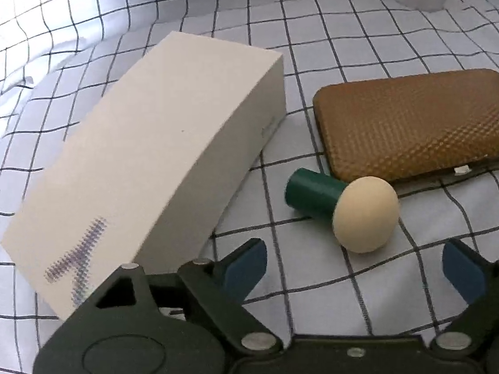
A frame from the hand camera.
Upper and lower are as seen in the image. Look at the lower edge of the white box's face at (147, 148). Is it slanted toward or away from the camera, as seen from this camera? toward
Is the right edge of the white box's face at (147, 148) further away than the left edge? no
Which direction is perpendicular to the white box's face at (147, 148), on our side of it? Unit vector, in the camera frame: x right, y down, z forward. x=-0.16, y=-0.53, z=-0.84
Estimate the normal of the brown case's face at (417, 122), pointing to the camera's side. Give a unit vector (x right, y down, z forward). x=-0.21, y=-0.48, z=-0.85
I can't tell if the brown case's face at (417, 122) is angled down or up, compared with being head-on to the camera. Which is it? up
